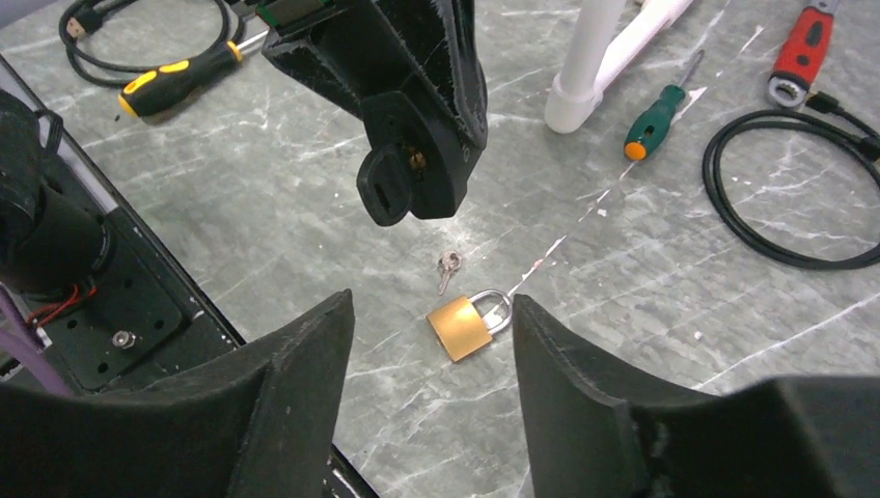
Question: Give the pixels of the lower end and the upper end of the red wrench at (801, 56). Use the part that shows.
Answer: (780, 106) and (826, 0)

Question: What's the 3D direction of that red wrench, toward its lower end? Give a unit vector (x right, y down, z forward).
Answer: (-0.53, 0.79, -0.29)

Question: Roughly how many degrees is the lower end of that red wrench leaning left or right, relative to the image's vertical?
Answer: 23° left

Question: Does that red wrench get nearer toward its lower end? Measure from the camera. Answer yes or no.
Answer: yes

